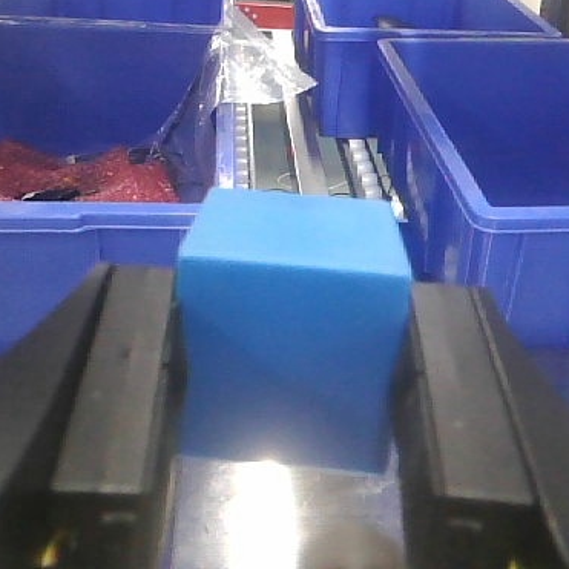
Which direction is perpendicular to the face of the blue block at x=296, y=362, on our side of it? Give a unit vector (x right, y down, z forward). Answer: (-0.03, 0.60, -0.80)
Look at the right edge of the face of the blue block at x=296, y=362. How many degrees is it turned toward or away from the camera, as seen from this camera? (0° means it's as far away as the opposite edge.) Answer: 2° toward
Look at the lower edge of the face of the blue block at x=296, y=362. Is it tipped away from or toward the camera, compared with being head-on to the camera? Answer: Away
